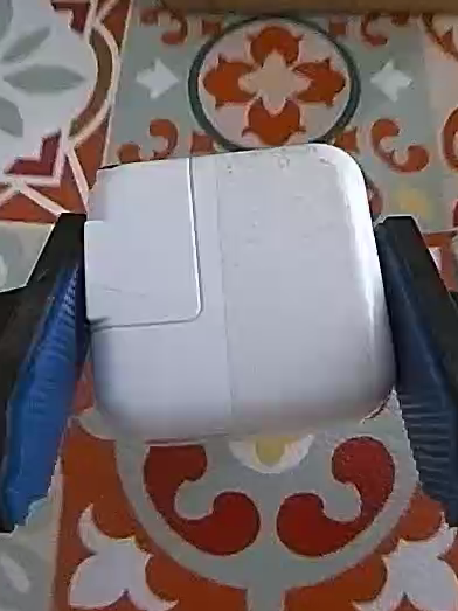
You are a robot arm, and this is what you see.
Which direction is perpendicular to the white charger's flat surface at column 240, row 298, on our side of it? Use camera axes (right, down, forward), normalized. x=-0.07, y=-0.24, z=-0.97
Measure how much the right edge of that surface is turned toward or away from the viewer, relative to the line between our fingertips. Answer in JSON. {"direction": "toward", "degrees": 4}
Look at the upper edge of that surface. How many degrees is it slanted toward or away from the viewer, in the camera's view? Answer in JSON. {"direction": "away", "degrees": 15}
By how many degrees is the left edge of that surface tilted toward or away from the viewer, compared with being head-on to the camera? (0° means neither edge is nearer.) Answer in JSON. {"direction": "away", "degrees": 3}
